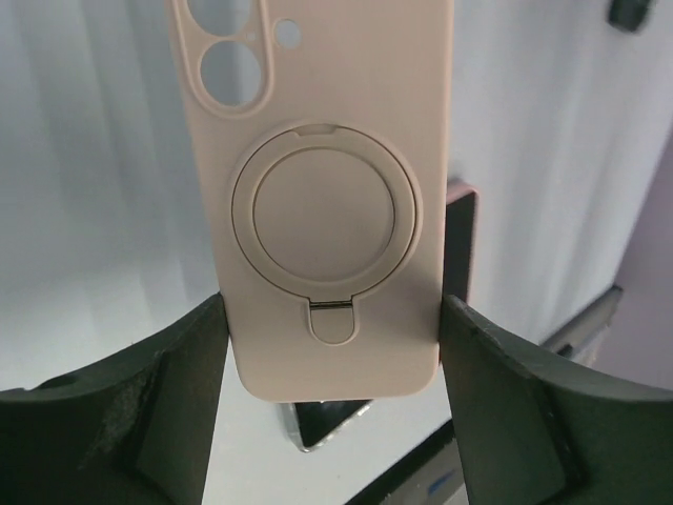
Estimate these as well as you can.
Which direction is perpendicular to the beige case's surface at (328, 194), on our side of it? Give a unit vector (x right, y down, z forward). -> [0.06, 0.39, -0.92]
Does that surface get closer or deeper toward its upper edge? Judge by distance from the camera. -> Closer.
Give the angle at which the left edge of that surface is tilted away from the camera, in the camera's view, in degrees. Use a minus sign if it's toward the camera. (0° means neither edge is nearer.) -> -2
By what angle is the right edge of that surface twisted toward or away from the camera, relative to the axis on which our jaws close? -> 4° away.
